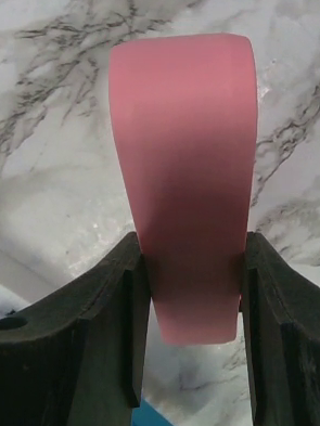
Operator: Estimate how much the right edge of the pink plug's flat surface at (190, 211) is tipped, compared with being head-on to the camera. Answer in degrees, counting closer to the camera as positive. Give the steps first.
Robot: Normal (right, down, forward): (-0.04, 0.82, -0.58)
Result: 0
